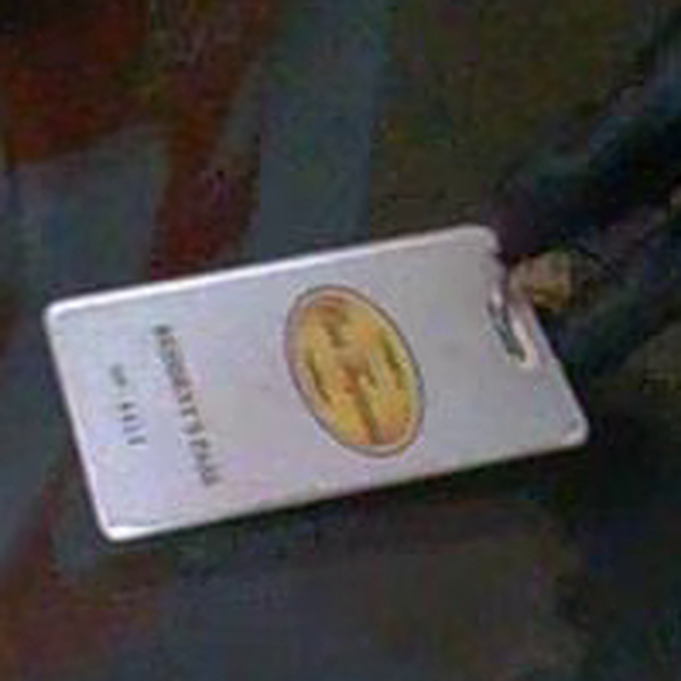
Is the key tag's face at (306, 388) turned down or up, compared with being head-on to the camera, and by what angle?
35° up
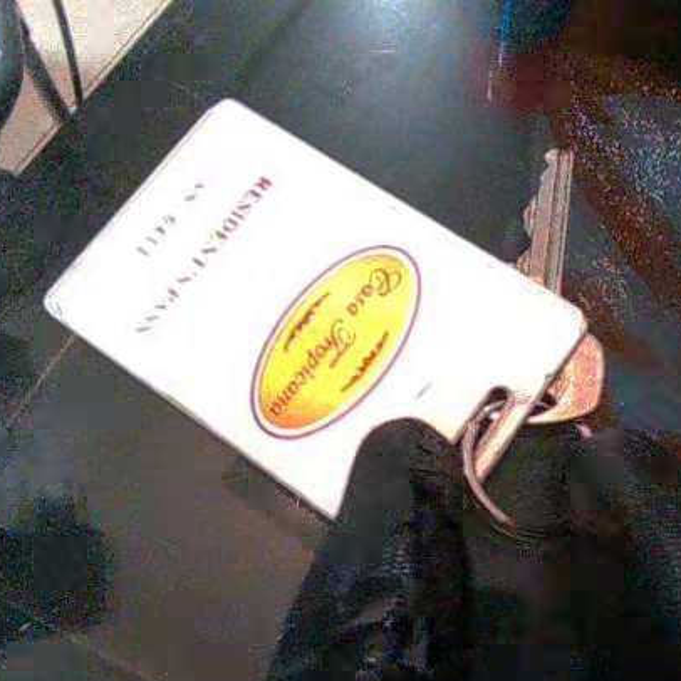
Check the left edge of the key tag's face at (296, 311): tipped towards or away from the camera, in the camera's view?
away from the camera
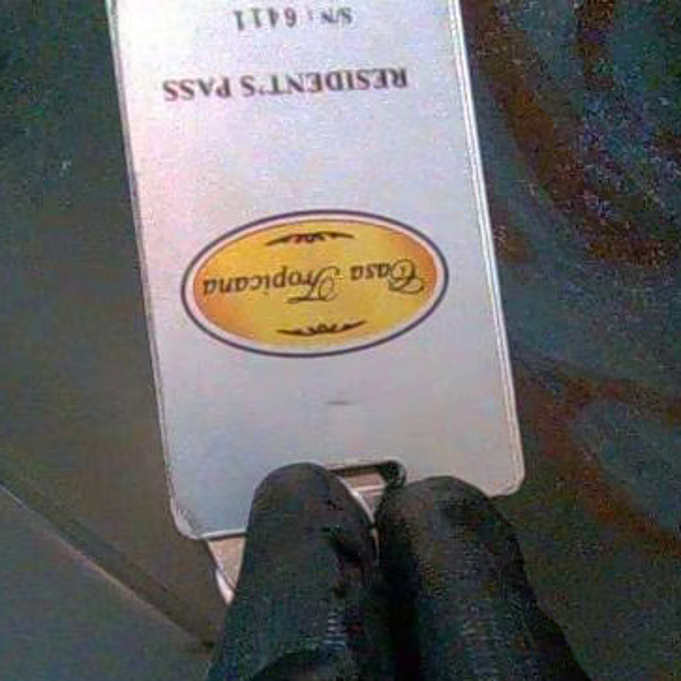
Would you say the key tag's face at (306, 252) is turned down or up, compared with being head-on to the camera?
up
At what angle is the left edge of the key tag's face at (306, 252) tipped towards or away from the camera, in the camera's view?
6° towards the camera
